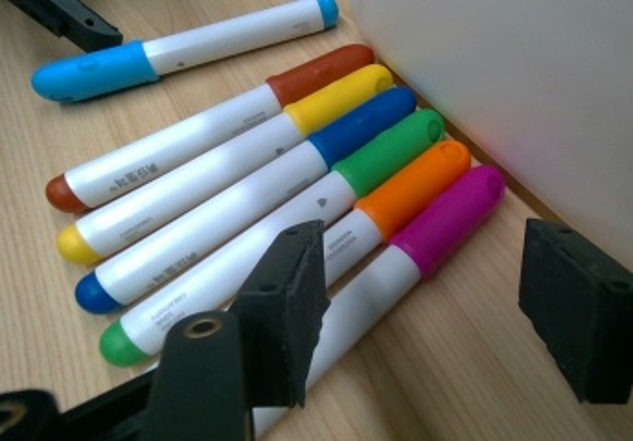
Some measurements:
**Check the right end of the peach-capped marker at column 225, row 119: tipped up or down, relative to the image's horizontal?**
up

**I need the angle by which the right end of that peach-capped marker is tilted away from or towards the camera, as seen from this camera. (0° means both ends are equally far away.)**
1° away

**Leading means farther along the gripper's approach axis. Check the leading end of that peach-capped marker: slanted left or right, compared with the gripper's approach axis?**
right

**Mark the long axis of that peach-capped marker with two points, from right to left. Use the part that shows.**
column 370, row 47 and column 53, row 205

